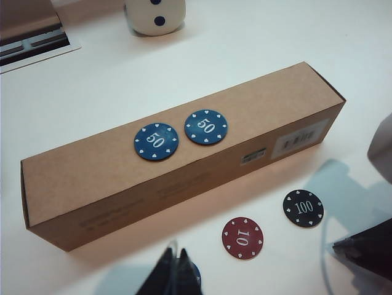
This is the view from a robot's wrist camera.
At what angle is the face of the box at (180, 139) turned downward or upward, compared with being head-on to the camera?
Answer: Upward by 34°
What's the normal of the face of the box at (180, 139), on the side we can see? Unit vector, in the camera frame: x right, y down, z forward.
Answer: [-0.03, -0.53, -0.84]
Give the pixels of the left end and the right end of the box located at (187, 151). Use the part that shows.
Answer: (22, 216) and (341, 91)
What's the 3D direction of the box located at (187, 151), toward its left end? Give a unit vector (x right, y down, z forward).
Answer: [-0.91, 0.36, -0.19]
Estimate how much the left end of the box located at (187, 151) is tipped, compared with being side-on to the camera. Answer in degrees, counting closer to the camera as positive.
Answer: 12
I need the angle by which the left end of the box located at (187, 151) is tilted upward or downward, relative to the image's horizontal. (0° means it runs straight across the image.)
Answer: Downward by 21°
